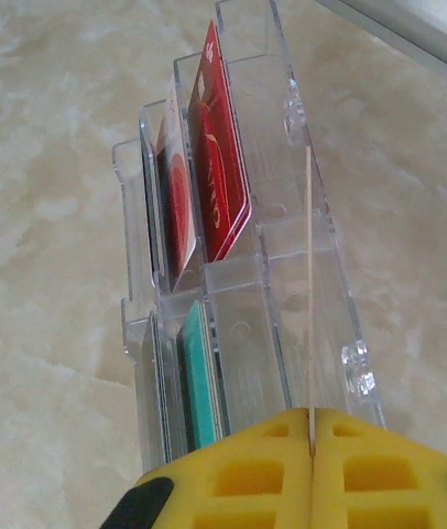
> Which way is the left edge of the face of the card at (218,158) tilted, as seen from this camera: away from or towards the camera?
away
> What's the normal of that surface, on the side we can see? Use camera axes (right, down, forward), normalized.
[-0.93, -0.02, -0.37]
